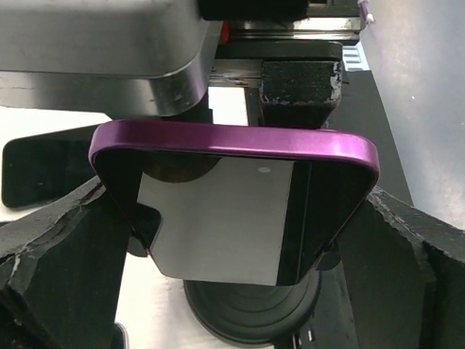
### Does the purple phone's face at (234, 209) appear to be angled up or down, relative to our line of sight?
down

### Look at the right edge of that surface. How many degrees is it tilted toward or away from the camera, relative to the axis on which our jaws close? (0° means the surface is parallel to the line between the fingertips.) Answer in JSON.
{"direction": "toward", "degrees": 3}

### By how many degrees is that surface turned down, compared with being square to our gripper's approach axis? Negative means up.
2

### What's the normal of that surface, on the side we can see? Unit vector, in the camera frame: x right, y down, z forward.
[-0.07, 0.85, -0.52]

